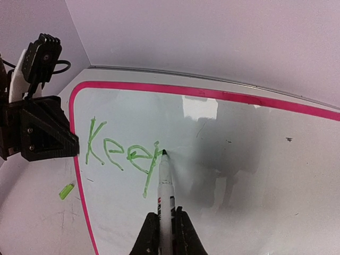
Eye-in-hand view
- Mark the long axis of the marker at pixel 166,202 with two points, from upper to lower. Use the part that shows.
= 165,150 and 167,254
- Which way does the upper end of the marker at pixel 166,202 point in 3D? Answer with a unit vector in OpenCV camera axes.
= (-0.04, -0.39, 0.92)
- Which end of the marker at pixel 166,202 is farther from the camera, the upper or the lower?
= The upper end
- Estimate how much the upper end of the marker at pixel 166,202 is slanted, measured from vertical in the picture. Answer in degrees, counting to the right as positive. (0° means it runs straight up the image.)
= -1
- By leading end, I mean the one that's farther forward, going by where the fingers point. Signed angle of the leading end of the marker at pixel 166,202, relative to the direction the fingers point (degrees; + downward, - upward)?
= 4
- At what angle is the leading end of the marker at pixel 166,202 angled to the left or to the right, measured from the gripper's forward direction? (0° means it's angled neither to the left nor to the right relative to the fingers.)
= 1 degree to the left
